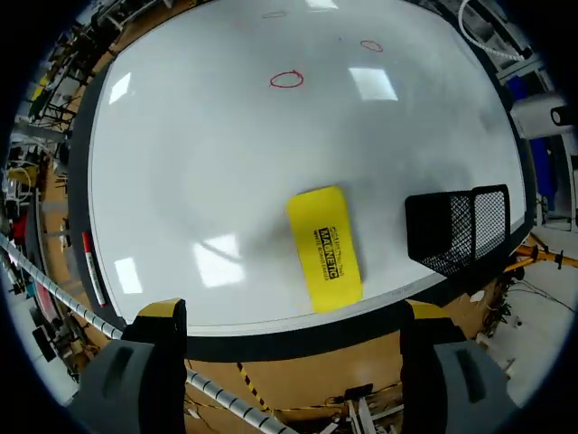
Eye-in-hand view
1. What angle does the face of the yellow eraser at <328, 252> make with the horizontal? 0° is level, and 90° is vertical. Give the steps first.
Normal (right, down, forward): [-0.07, 0.06, -1.00]
Up: [-0.02, 0.05, -1.00]
Result: 3°
